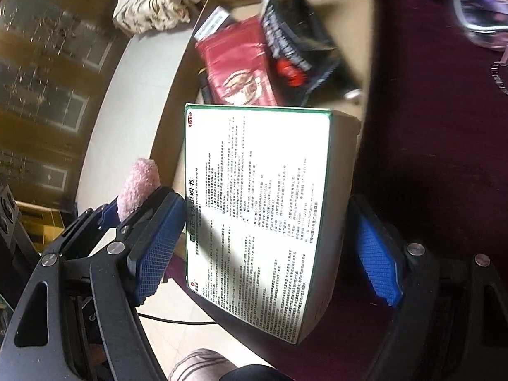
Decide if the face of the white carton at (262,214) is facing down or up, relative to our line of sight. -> Down
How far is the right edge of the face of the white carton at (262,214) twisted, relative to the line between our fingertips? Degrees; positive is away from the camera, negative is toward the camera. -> -31
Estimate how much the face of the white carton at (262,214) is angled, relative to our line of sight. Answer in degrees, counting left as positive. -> 33
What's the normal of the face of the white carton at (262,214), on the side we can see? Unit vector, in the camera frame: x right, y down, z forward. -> [-0.55, 0.21, -0.81]
